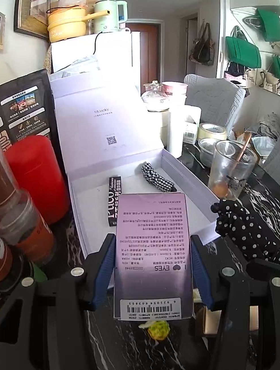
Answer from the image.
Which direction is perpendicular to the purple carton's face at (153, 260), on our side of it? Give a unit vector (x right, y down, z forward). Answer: (-0.04, -0.50, -0.87)
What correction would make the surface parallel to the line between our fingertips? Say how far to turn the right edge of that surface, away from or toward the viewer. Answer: 0 deg
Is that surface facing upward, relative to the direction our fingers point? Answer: Yes
